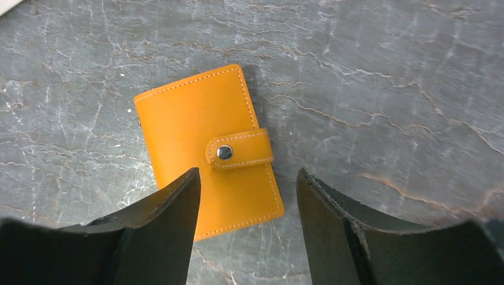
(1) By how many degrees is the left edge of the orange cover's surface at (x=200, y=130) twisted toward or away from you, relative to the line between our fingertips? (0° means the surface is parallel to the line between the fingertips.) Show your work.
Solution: Normal (right, down, forward): [-0.08, 0.04, -1.00]
Line between the fingertips: [1.00, 0.00, 0.00]
Result: away from me by 5°
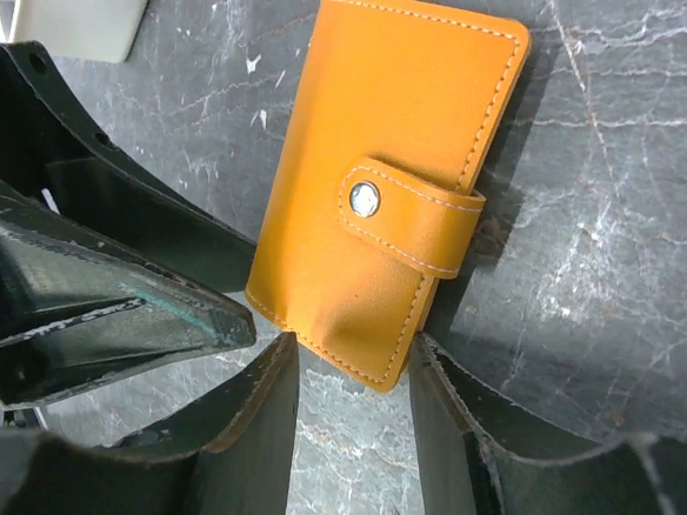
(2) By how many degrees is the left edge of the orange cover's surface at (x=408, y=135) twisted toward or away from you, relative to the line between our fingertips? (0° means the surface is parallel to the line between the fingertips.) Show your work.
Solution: Normal (right, down, forward): [-0.59, 0.05, -0.81]
Line between the fingertips: [1.00, 0.00, -0.03]
Result: away from me by 34°
